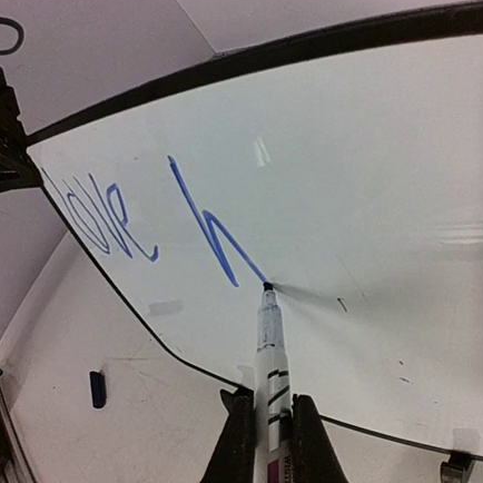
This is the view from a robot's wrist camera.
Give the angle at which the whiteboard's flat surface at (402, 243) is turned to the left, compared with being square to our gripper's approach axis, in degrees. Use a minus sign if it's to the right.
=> 30
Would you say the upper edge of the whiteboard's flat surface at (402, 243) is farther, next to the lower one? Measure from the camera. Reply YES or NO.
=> NO
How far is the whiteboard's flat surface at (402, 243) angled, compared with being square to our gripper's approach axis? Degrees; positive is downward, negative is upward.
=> 20
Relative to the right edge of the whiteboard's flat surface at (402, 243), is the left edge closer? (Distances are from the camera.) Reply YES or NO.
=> NO
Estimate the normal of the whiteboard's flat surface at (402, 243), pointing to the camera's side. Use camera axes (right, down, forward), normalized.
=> x=-0.53, y=0.67, z=-0.52
